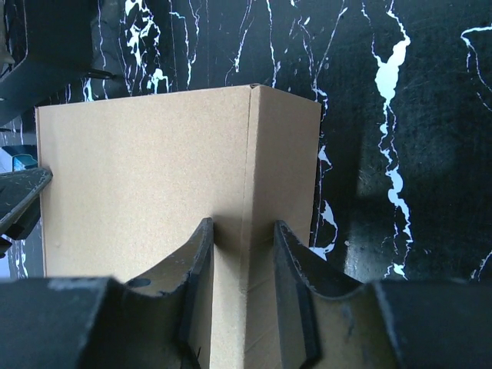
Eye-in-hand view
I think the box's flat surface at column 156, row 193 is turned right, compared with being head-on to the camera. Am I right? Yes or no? no
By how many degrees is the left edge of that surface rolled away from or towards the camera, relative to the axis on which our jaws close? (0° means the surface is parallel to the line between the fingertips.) 38° away
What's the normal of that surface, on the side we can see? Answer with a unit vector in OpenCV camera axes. [-0.63, 0.07, -0.78]
